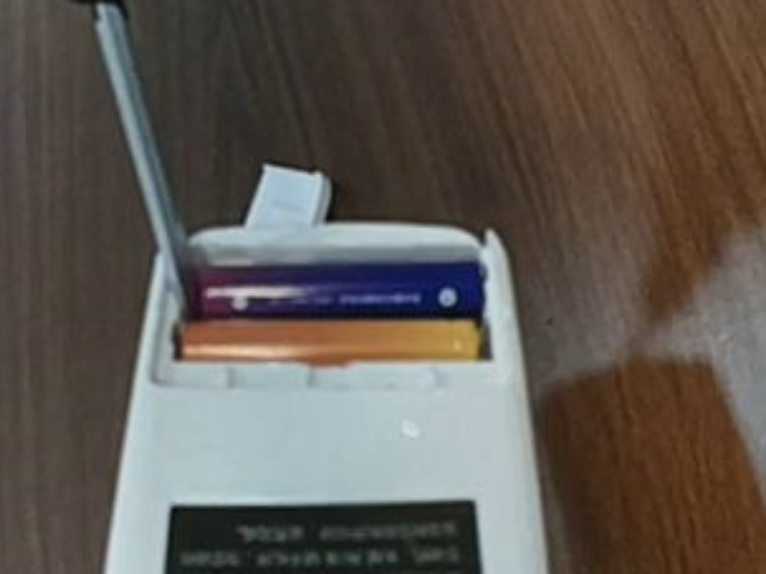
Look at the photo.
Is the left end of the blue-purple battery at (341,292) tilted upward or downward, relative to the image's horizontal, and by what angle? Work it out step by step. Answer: Ends: left (198,293); right (484,290)
Result: Downward by 1 deg
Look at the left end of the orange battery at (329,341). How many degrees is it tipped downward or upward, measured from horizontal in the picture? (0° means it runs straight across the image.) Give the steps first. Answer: Ends: left (180,339); right (479,343)
Result: Upward by 1 deg
